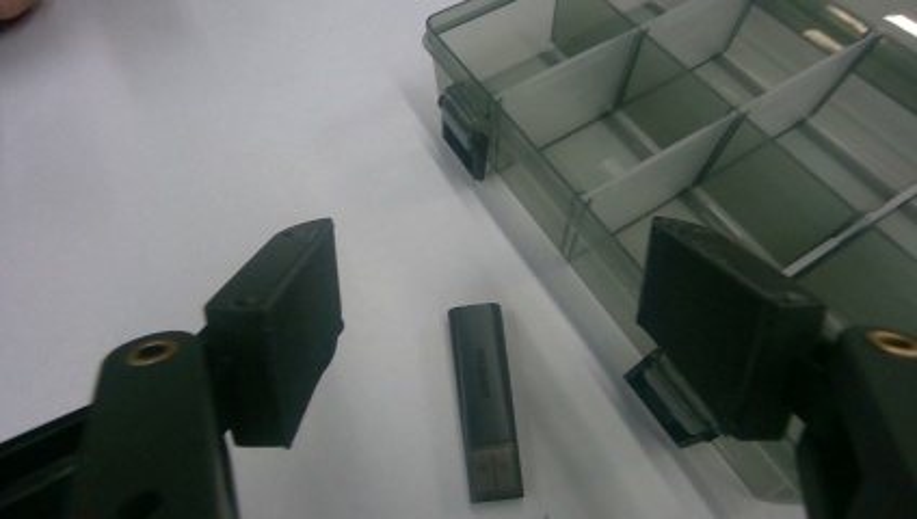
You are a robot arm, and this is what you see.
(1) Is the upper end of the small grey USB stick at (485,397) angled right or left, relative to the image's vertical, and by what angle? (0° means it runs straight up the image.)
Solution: left by 7 degrees
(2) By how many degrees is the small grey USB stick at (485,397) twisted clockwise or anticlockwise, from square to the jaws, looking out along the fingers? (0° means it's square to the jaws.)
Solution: anticlockwise by 8 degrees
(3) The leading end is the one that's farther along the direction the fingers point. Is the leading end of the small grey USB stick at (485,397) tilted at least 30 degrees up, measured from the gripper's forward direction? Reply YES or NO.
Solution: YES
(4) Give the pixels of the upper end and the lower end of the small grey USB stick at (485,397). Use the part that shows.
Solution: (474,305) and (497,500)
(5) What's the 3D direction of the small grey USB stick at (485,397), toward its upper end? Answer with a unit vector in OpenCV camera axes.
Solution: x=-0.10, y=-0.92, z=0.39
